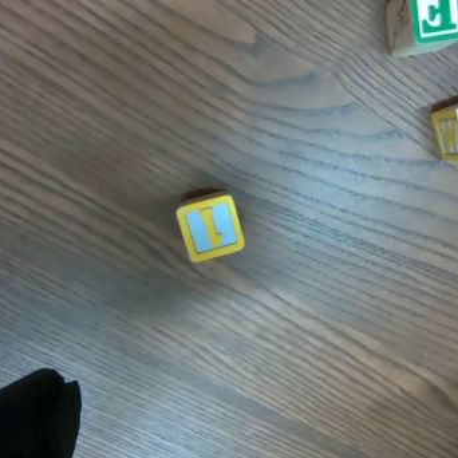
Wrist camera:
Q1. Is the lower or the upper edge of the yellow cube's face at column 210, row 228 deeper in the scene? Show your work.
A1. Normal (right, down, forward): [0.03, 0.19, -0.98]
Result: lower

